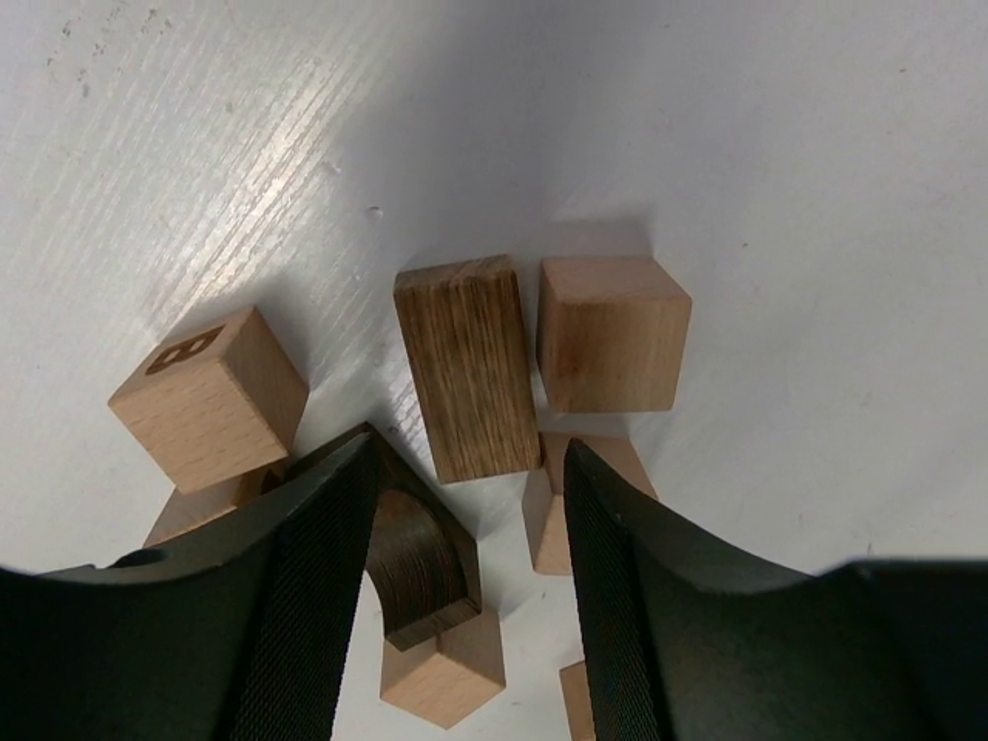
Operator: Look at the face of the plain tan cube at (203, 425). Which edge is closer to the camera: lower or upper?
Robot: upper
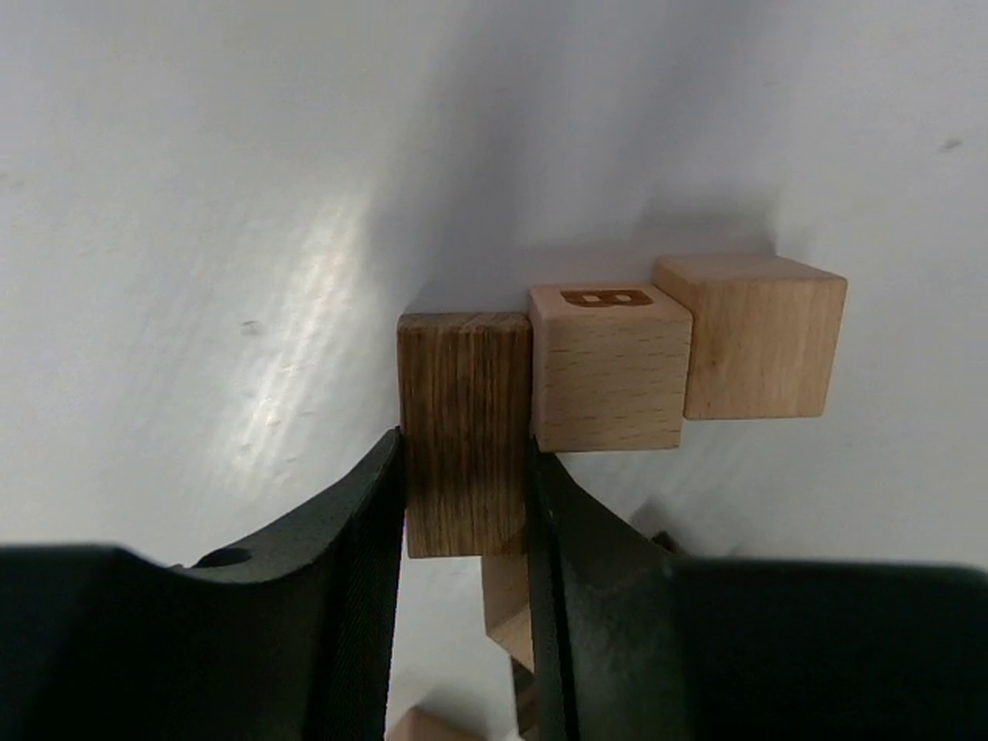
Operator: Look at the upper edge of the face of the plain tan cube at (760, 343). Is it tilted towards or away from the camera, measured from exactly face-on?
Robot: towards
